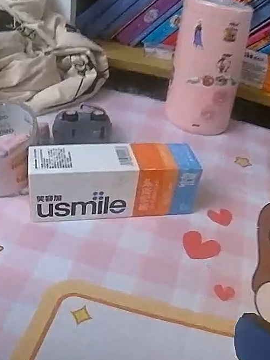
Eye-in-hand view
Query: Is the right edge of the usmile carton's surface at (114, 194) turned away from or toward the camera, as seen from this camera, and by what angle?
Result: away by 13 degrees
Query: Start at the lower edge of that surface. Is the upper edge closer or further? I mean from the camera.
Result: closer
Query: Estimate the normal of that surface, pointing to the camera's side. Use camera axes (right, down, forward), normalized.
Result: [0.21, 0.61, -0.76]
